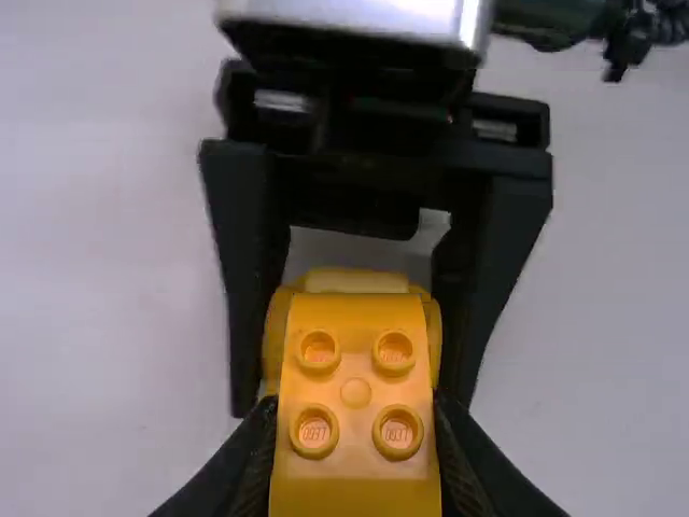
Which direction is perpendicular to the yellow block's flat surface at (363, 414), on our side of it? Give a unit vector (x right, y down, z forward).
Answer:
(0.00, -0.57, -0.82)
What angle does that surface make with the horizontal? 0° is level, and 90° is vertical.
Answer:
2 degrees.
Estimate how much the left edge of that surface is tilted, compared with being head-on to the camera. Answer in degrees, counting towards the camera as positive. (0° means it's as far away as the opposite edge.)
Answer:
2
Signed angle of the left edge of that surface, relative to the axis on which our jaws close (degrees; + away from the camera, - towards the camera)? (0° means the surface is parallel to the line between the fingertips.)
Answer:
-2
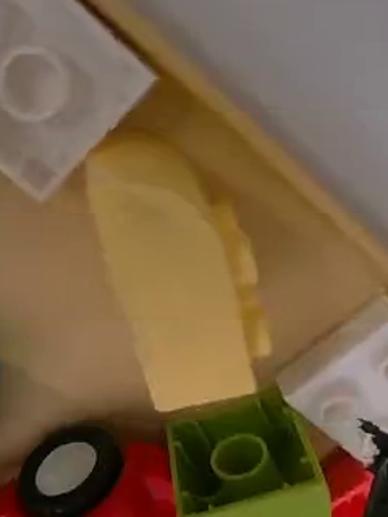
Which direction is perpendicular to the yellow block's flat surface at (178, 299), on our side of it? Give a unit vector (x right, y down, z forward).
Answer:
(0.11, 0.42, -0.90)
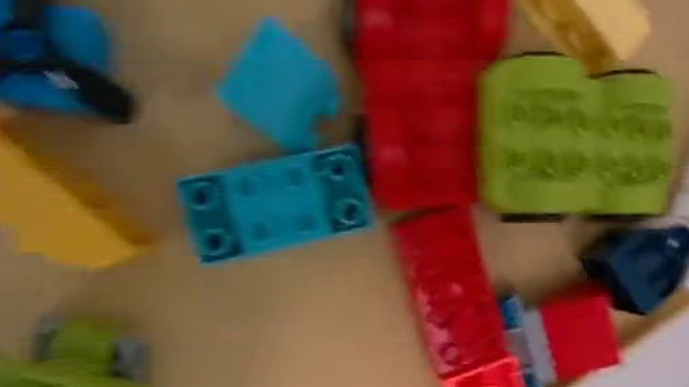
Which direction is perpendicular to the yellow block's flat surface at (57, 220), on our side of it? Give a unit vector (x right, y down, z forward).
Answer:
(0.07, -0.02, -1.00)
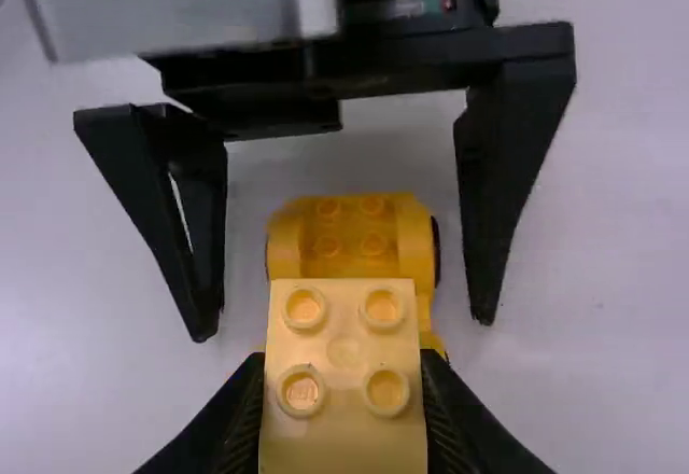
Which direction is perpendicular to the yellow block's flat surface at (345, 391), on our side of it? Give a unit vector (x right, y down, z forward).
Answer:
(-0.01, -0.40, -0.92)
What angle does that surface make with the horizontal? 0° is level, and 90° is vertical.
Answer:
6 degrees.
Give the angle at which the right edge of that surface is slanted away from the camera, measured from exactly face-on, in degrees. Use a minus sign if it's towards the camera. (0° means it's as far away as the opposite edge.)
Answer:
0
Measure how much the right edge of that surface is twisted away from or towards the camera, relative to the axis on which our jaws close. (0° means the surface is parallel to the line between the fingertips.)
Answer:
Away from the camera by 1 degree.
